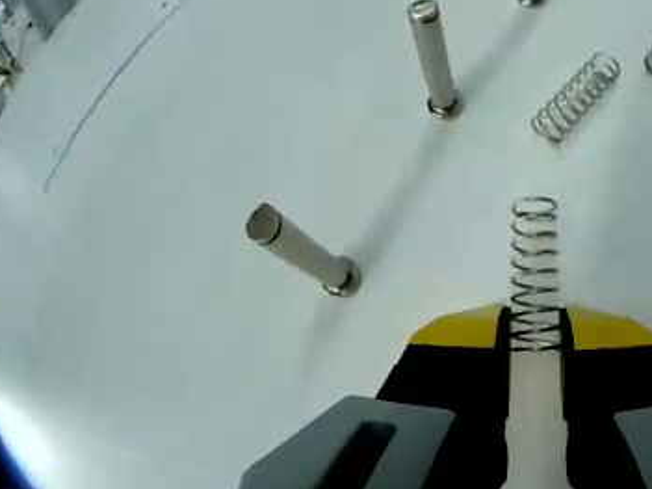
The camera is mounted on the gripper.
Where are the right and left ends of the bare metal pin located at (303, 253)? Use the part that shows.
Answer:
(358, 288) and (251, 214)
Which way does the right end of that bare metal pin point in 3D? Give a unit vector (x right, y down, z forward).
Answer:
[0.43, 0.32, 0.84]
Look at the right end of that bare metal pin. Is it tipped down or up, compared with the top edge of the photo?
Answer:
Down
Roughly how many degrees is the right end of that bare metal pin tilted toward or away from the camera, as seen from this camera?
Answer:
Away by 57 degrees
